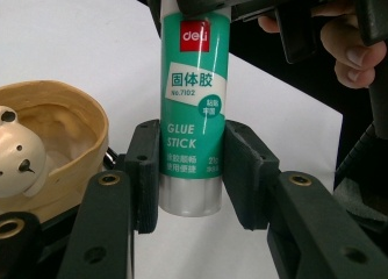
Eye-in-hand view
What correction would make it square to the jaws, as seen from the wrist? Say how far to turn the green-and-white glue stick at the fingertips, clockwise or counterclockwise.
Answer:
Turn it 1° counterclockwise
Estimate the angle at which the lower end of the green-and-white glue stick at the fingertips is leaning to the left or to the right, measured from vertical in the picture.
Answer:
2° to the left
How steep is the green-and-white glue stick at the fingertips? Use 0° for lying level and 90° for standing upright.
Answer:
49°
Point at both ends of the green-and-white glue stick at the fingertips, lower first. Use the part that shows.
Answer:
x=190, y=215 and x=196, y=0
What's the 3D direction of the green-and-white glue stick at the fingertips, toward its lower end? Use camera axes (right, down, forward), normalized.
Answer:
x=-0.03, y=0.99, z=0.14
